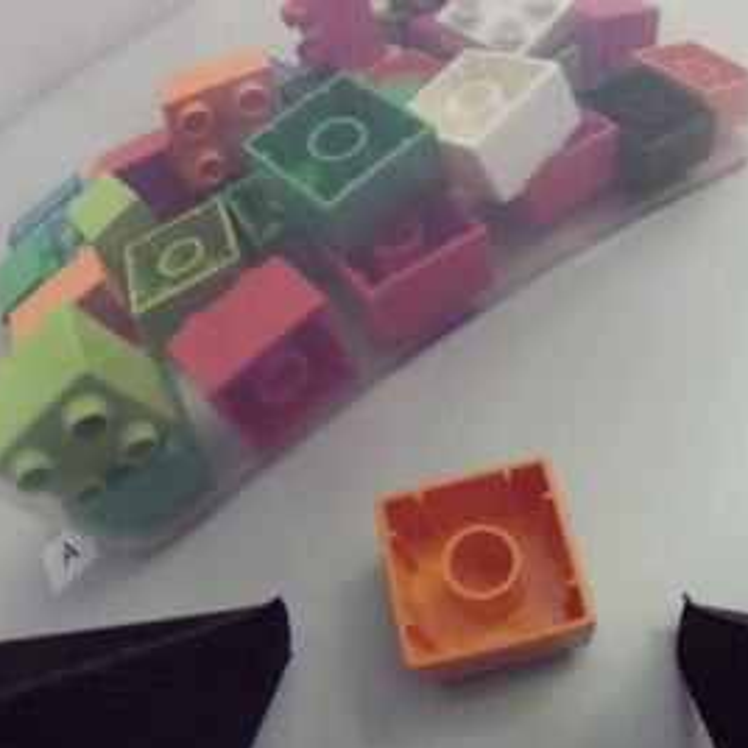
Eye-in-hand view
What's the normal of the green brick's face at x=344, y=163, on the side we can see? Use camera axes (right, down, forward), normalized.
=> [0.53, 0.65, -0.54]
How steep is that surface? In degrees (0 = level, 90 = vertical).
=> 85 deg
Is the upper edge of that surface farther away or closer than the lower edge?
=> closer
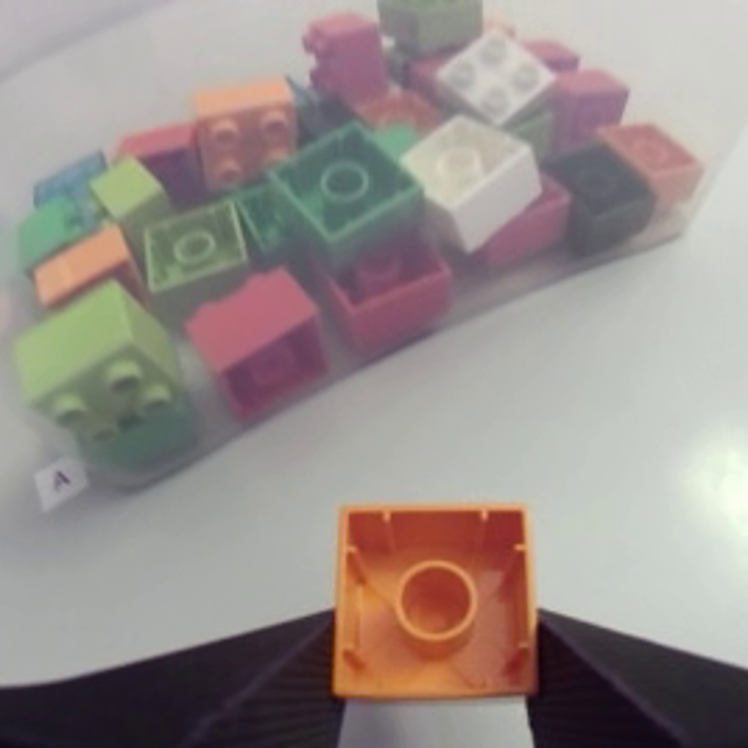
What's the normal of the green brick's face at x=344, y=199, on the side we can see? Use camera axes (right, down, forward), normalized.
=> [0.47, 0.75, -0.46]
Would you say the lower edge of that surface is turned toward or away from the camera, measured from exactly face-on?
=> away
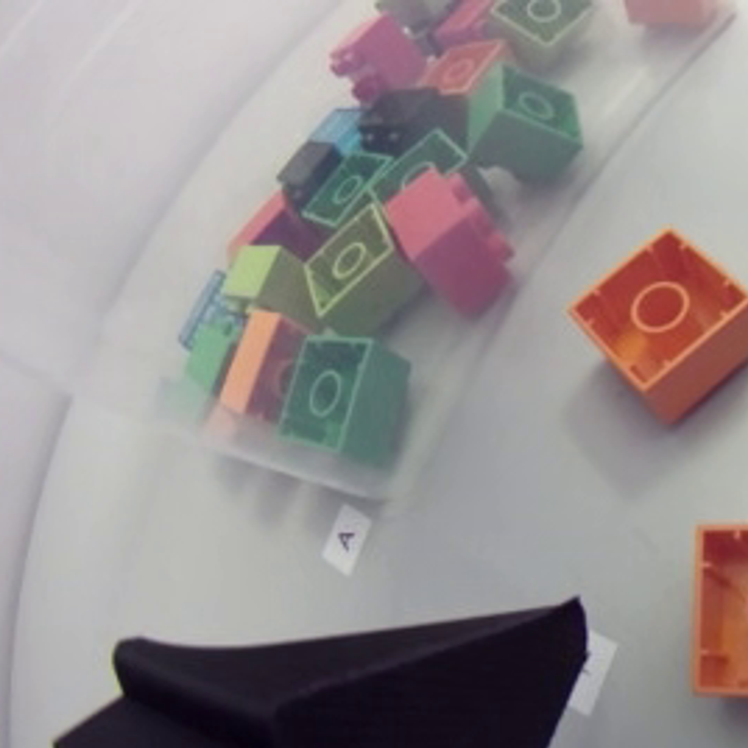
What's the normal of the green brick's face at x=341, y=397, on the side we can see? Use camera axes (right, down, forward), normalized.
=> [0.59, 0.35, -0.73]
